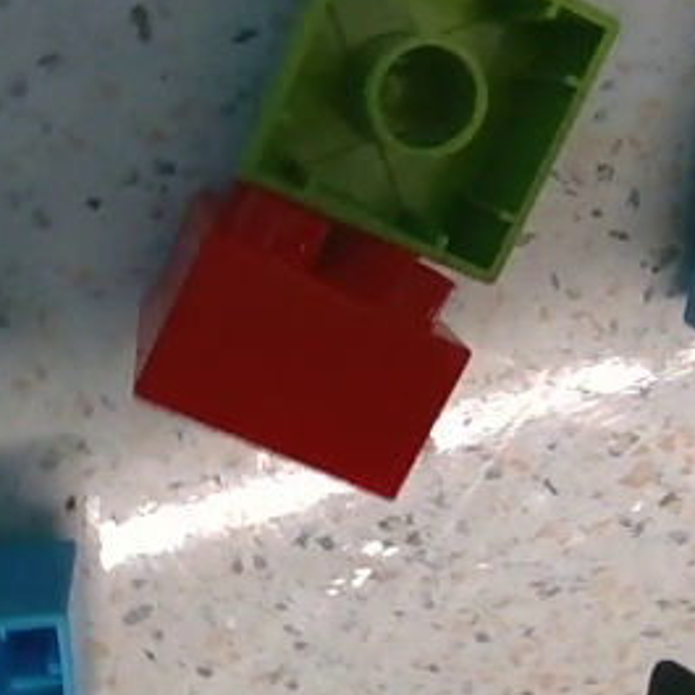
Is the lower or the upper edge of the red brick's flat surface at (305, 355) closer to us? upper
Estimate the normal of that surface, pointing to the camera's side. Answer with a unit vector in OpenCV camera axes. [0.16, 0.26, -0.95]
